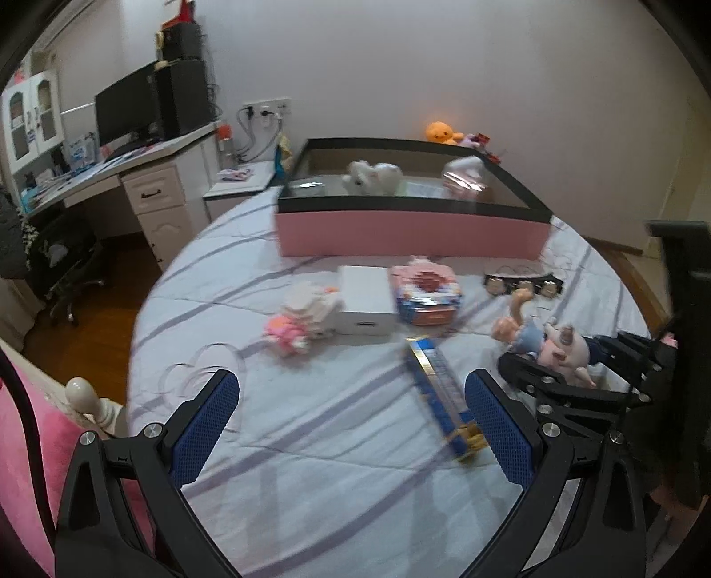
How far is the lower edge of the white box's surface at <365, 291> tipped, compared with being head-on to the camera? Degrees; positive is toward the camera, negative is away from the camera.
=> 47
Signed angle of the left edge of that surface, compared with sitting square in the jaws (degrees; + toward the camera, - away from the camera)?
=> 1
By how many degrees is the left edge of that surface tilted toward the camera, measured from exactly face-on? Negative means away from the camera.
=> 6
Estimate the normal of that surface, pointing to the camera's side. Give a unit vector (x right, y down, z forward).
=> x=0.05, y=-0.73, z=-0.68
